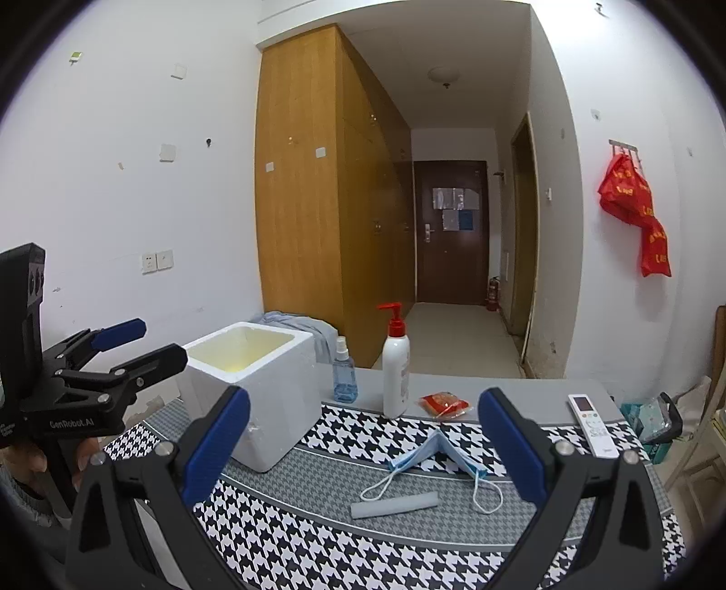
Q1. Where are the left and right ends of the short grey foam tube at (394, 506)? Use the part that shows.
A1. (350, 510) and (438, 498)

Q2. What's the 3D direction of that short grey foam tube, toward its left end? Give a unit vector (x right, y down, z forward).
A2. [-0.99, 0.07, -0.08]

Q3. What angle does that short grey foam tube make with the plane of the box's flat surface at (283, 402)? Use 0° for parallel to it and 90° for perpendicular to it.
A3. 61 deg

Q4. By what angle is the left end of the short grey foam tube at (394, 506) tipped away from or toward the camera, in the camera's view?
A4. 7 deg toward the camera

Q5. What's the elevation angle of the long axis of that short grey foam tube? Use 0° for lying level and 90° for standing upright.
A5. 0 deg

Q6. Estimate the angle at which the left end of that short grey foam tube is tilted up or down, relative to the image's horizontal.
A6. 8 deg down

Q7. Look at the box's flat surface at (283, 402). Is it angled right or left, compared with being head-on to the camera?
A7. Right

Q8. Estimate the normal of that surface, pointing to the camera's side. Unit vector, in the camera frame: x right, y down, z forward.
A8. [0.91, 0.06, -0.40]

